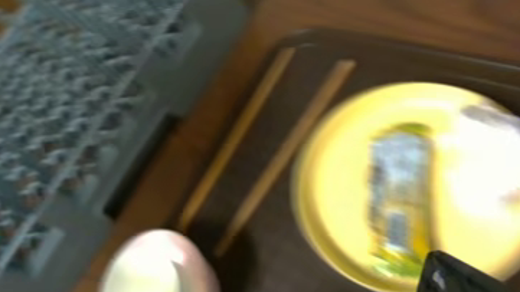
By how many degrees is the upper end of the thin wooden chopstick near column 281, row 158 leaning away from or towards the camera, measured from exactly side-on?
away by 8°

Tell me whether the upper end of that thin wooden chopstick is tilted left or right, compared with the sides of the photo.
right

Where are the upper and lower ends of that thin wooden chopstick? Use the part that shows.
column 349, row 58 and column 215, row 254

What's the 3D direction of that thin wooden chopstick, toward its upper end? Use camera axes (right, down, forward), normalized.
(0.56, -0.82, 0.13)

